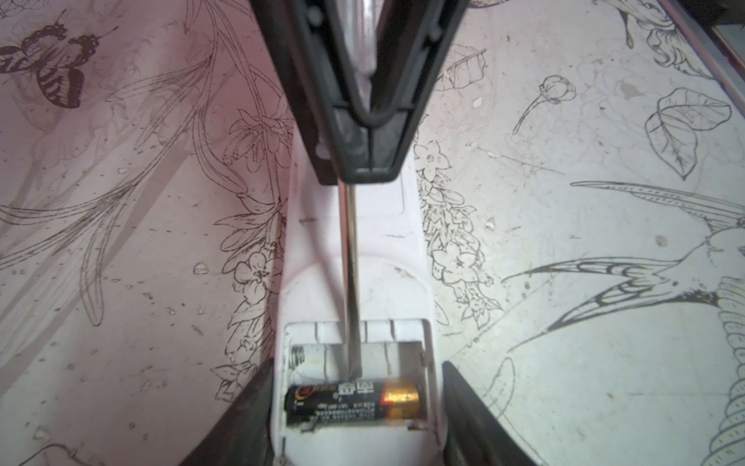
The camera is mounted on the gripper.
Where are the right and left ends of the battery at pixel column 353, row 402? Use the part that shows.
column 420, row 399 and column 284, row 406
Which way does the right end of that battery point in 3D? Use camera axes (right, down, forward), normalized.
x=0.99, y=0.01, z=0.15
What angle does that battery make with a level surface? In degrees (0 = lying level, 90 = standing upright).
5 deg
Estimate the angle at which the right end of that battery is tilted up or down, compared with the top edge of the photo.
up by 3 deg
